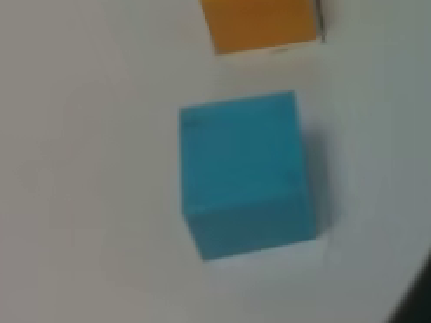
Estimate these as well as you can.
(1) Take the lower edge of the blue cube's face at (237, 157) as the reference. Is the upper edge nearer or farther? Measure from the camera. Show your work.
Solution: Normal (right, down, forward): [-0.13, -0.48, -0.87]
Result: Farther
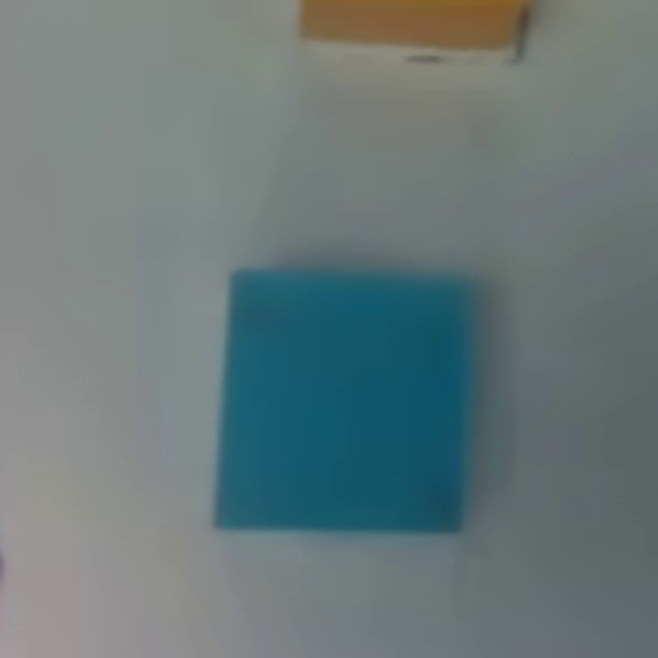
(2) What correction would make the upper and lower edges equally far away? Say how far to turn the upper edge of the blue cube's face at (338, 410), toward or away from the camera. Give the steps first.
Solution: Normal (right, down, forward): [0.07, -0.10, -0.99]
Result: Turn it 3° toward the camera
